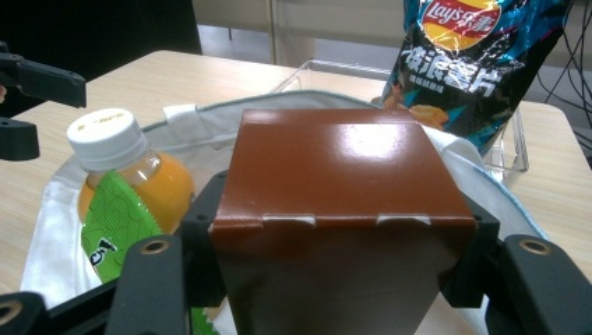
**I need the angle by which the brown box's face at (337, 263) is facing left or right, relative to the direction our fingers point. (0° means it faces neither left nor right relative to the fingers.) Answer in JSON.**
{"direction": "right", "degrees": 2}

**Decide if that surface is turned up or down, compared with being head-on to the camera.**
down

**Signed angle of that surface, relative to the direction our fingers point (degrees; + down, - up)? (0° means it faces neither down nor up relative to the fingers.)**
19

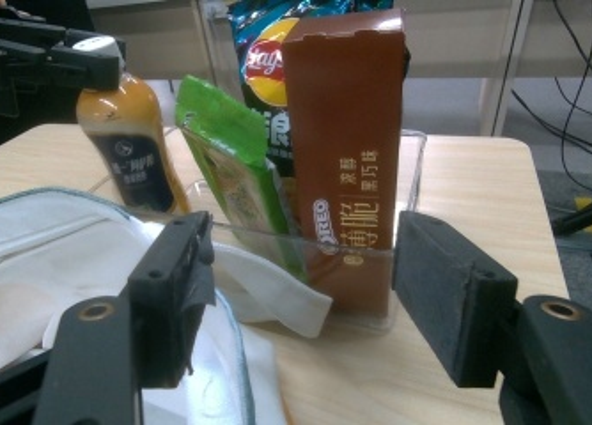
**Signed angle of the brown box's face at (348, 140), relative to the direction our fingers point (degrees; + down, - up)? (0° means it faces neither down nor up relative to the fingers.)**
22

